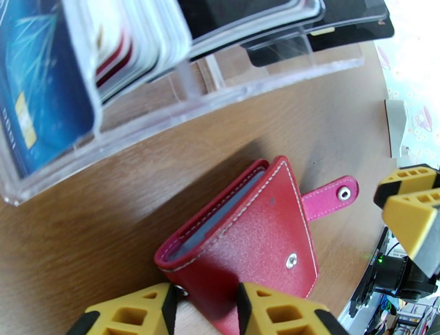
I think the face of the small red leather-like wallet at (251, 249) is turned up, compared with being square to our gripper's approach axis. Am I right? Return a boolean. True
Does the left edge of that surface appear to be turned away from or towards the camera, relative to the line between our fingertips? Towards the camera
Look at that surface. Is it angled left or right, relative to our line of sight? Right
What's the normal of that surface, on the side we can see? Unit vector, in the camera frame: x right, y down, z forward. [0.61, 0.02, -0.79]
